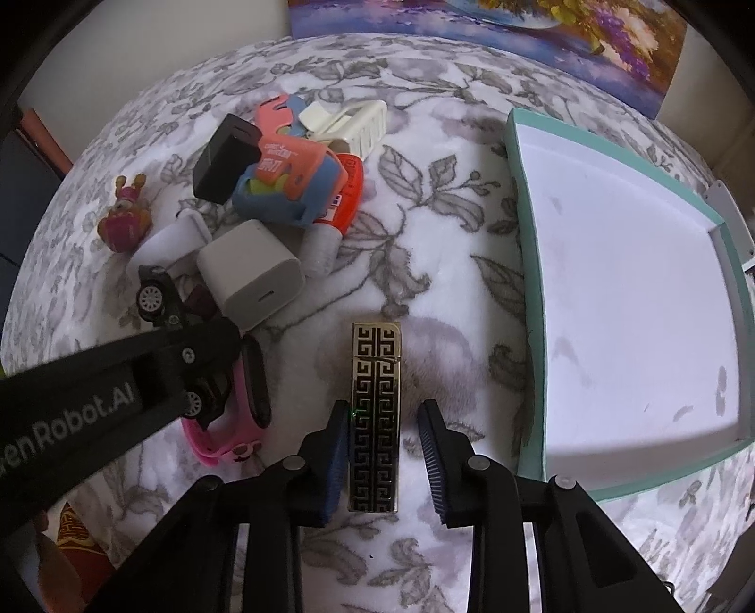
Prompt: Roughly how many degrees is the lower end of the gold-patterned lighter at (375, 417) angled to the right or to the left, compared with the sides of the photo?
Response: 1 degree to the right

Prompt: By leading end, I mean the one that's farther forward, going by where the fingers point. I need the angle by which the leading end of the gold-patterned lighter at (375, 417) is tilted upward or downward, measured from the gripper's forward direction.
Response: 63 degrees upward

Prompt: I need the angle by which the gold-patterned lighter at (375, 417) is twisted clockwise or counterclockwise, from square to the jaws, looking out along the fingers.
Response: 1 degree counterclockwise

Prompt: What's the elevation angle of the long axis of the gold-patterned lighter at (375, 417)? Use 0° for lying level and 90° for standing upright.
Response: 2 degrees

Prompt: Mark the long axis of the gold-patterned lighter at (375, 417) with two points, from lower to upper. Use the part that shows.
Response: (377, 512) and (374, 322)

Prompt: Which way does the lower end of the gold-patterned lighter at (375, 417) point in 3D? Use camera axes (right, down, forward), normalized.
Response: x=0.01, y=0.95, z=-0.31

